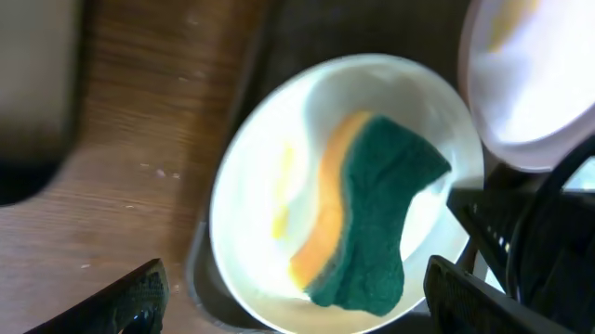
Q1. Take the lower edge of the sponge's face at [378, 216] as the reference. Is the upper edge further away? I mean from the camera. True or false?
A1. false

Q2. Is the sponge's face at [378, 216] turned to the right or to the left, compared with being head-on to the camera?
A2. right

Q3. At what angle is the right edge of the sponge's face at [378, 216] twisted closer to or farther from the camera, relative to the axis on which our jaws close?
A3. 14° farther

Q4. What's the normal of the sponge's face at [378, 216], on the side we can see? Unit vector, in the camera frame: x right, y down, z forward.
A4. [0.23, 0.22, -0.95]

